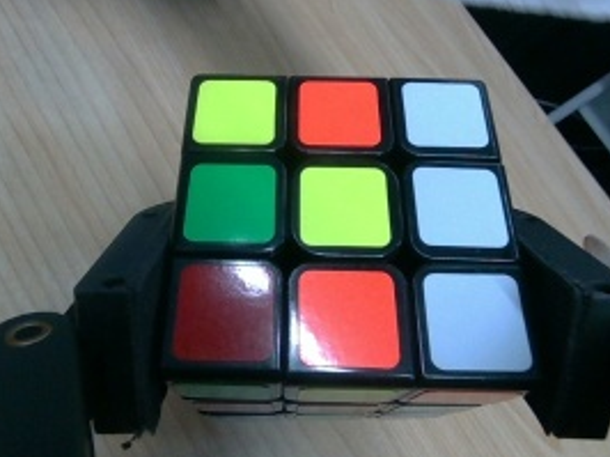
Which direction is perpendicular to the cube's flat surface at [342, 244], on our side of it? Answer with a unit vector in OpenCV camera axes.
x=0.04, y=-0.42, z=-0.91
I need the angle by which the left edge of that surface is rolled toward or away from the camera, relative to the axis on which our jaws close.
Away from the camera by 1 degree.
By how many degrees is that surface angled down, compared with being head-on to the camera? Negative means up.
-23
